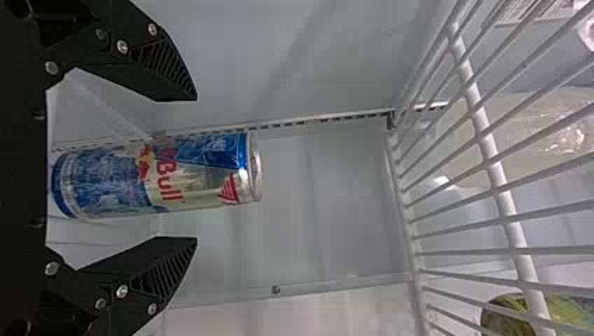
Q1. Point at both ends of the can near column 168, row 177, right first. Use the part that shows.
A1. column 260, row 166 and column 51, row 192

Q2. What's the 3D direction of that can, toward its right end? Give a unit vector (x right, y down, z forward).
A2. x=0.99, y=-0.12, z=-0.03

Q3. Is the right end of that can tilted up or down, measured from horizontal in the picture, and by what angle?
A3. 7 degrees up

